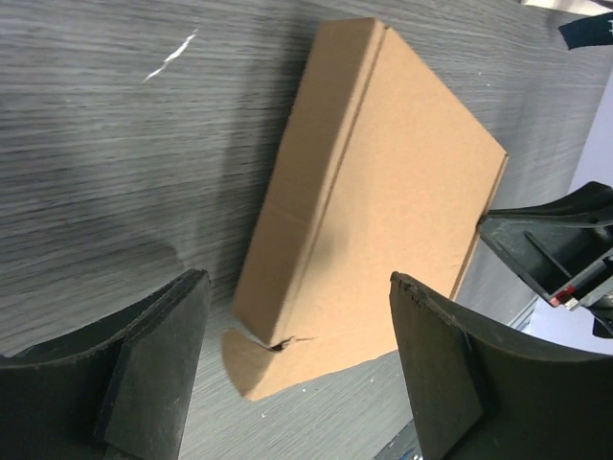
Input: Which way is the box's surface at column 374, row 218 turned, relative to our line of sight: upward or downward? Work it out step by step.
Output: Normal (right, down, forward): [0.70, 0.35, -0.63]
Result: down
